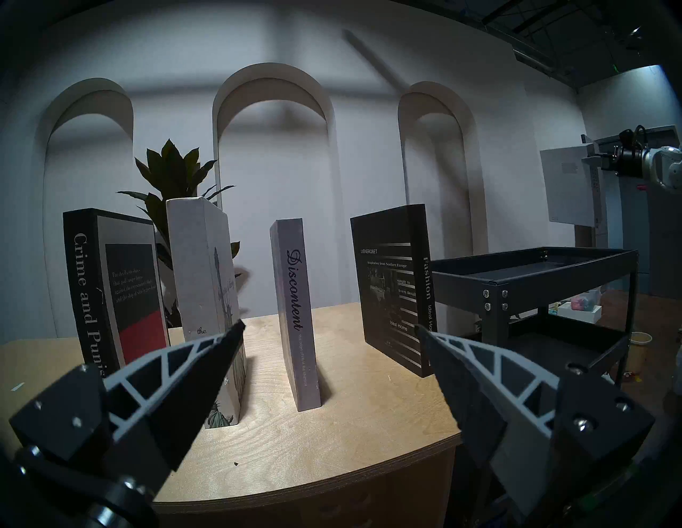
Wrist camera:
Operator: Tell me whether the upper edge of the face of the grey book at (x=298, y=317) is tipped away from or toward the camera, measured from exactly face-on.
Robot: Toward
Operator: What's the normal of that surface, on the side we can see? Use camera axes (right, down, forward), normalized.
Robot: [0.26, 0.07, -0.96]
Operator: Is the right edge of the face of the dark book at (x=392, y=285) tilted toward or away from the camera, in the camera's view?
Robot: Toward
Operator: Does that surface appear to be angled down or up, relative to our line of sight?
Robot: Down
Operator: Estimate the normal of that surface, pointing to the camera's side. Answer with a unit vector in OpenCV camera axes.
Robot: [-0.90, 0.16, -0.40]
